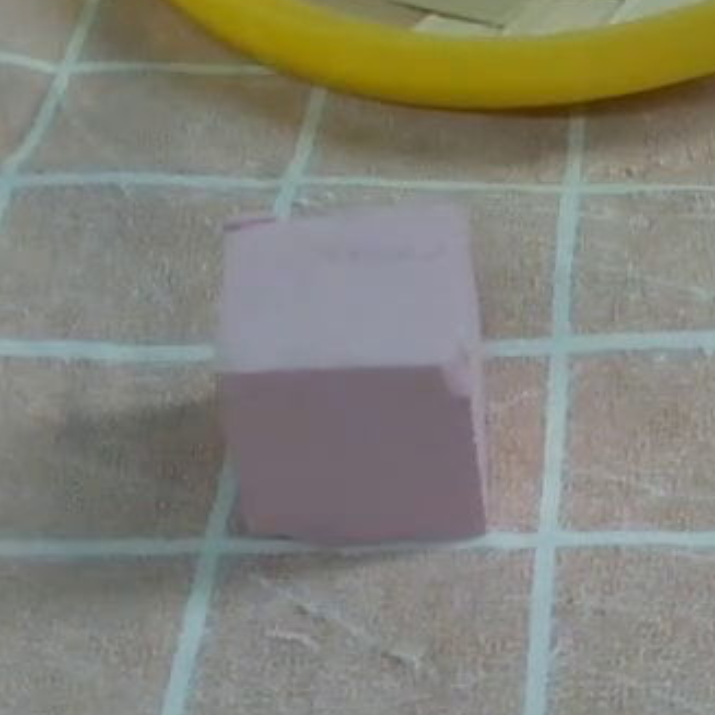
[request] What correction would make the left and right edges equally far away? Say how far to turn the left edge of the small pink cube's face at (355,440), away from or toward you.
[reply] turn it 8° toward me
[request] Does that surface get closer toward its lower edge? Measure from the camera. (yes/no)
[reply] no
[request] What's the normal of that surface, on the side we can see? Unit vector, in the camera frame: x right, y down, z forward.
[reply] (-0.09, 0.69, -0.72)
